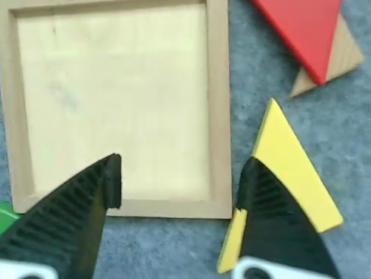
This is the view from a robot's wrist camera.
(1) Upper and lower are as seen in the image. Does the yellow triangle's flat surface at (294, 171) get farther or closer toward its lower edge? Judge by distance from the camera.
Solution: Farther.
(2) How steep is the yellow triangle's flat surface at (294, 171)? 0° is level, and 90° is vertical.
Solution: 2 deg.
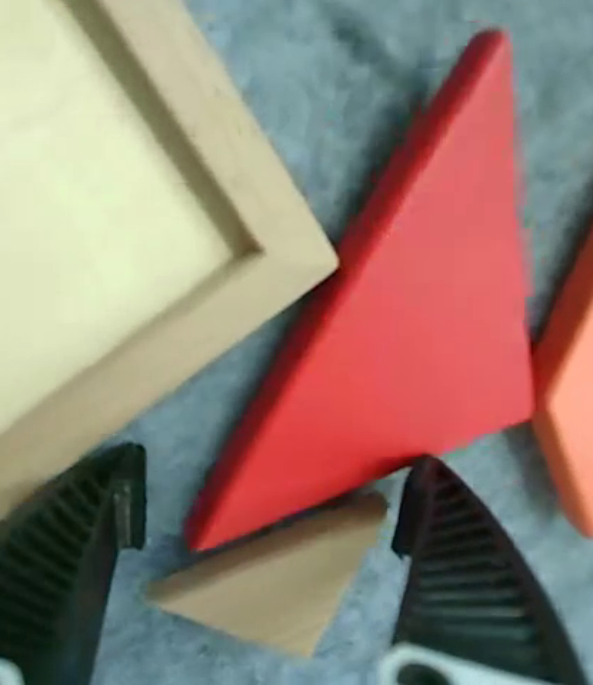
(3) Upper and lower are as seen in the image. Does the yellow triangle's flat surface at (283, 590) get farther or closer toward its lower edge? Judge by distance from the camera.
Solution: Farther.
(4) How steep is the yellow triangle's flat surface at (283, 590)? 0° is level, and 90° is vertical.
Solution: 1 deg.
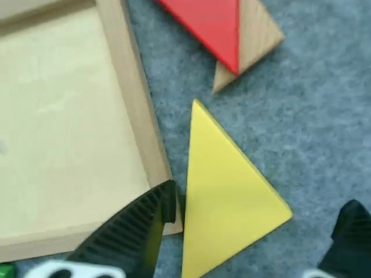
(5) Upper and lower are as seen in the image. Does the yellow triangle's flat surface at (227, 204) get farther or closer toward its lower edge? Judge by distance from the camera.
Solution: Farther.
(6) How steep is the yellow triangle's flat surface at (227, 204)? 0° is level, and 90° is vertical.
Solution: 2 deg.
